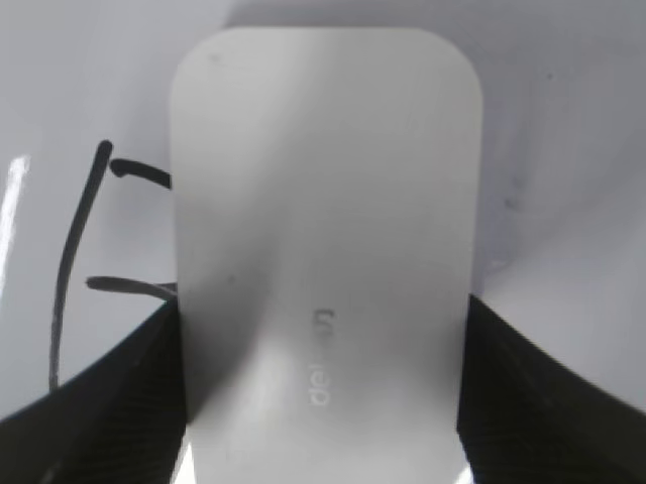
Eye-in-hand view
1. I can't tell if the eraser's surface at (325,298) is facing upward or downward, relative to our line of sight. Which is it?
down
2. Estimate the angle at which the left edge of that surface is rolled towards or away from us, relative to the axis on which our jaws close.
away by 2°
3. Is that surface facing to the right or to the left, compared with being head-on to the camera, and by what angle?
0°
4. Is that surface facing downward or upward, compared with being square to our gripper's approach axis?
up
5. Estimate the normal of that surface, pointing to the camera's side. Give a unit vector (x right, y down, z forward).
(-0.01, 0.26, -0.97)
